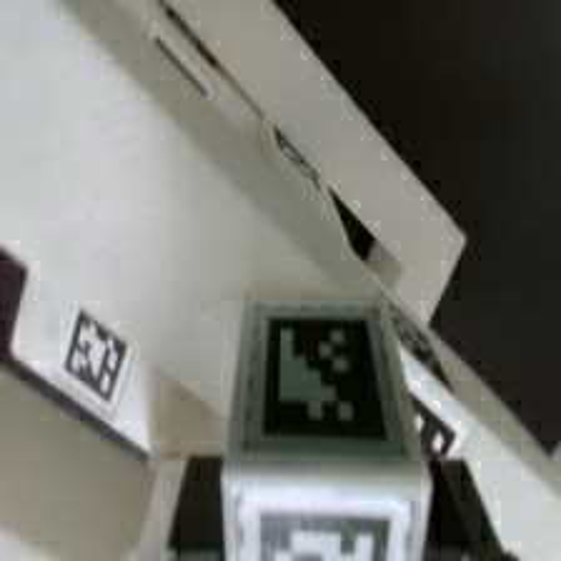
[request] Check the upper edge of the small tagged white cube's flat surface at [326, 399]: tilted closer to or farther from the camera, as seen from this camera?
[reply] farther from the camera
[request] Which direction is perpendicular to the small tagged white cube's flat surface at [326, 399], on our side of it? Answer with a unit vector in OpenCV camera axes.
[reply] [0.02, -0.88, -0.47]
